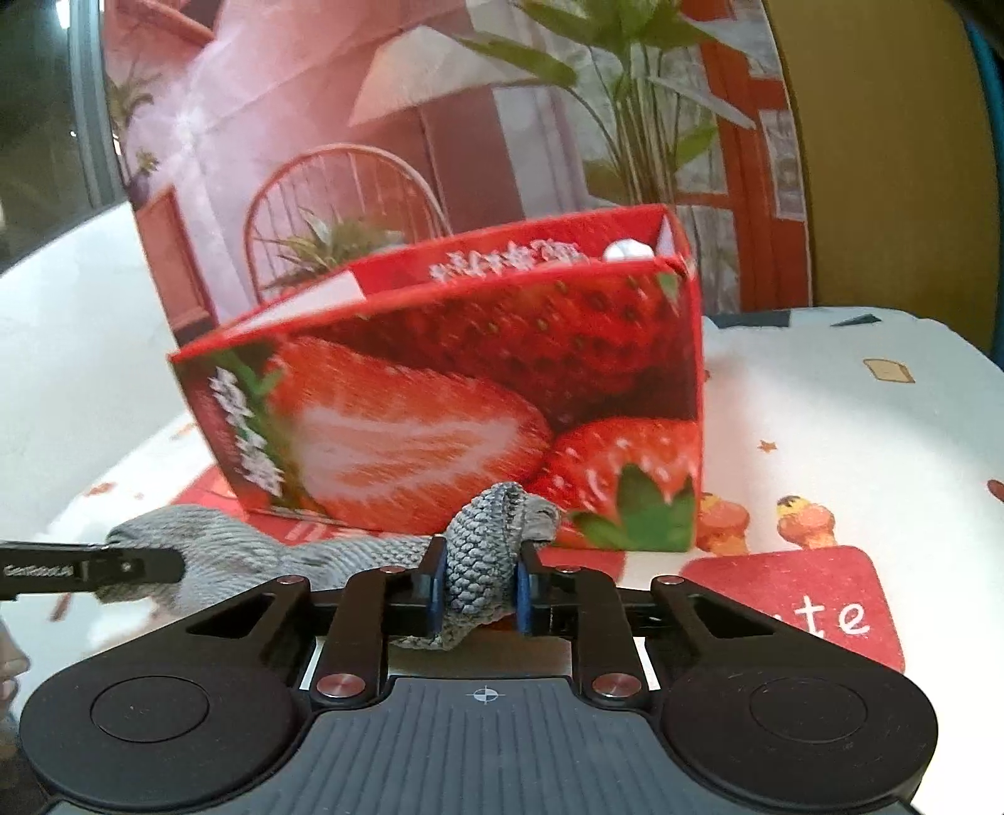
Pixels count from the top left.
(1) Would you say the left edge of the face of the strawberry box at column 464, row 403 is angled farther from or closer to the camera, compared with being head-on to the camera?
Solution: farther
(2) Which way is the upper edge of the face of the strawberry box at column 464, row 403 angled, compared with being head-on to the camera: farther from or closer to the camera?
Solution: closer
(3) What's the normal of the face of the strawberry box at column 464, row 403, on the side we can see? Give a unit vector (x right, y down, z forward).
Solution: x=-0.32, y=0.48, z=-0.82
